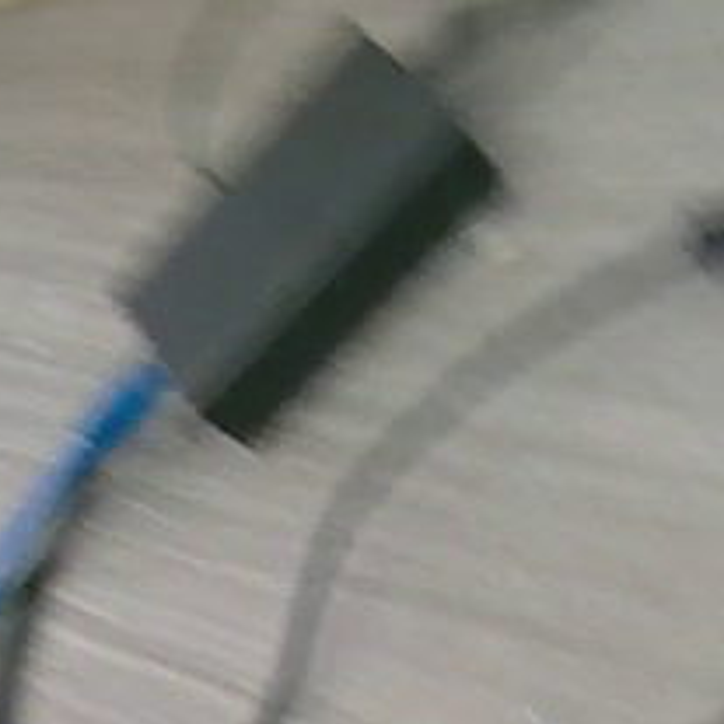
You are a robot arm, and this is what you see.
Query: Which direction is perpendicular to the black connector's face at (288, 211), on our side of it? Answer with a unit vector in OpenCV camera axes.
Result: x=-0.52, y=-0.44, z=-0.74
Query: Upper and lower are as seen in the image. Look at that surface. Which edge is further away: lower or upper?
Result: upper
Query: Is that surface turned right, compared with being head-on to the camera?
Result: no
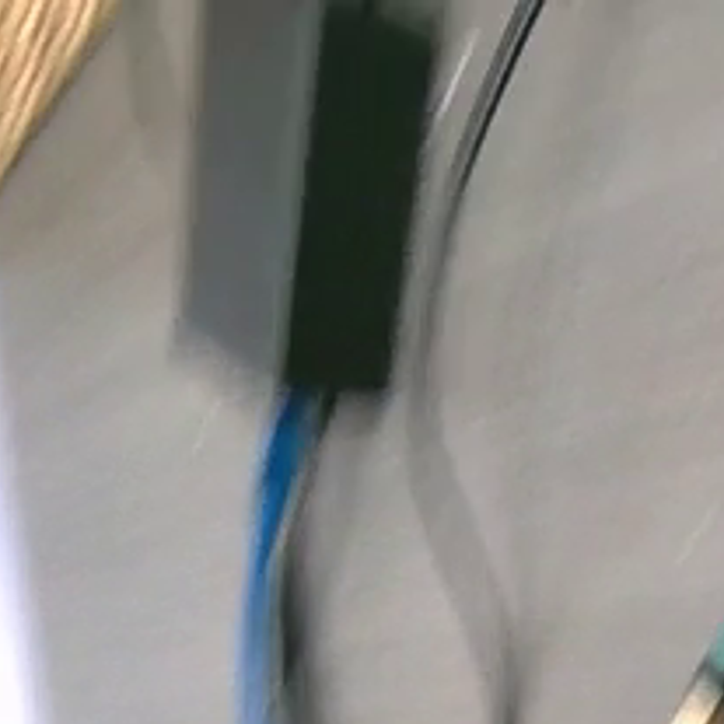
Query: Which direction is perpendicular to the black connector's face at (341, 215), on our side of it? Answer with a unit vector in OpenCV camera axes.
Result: x=0.46, y=0.28, z=-0.84
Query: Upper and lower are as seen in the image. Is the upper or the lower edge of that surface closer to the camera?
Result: upper
